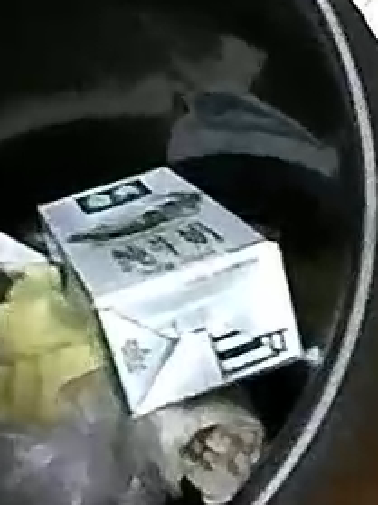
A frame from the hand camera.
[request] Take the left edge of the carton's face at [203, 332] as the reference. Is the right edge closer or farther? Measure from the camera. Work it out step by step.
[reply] Normal (right, down, forward): [0.22, 0.21, -0.95]
Result: farther
